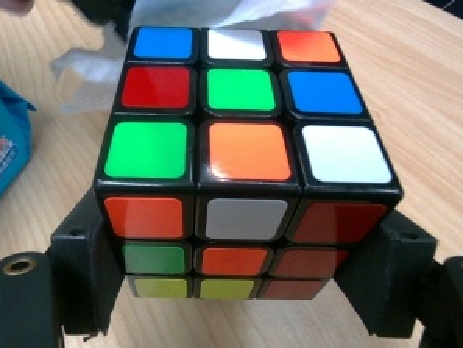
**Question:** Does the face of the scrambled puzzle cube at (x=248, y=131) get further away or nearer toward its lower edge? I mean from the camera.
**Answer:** Nearer.

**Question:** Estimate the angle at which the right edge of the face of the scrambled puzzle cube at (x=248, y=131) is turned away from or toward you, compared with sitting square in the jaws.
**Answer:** 2 degrees toward.

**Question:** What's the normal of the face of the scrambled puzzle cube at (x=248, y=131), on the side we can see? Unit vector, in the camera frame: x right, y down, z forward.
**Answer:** [0.06, -0.61, -0.79]

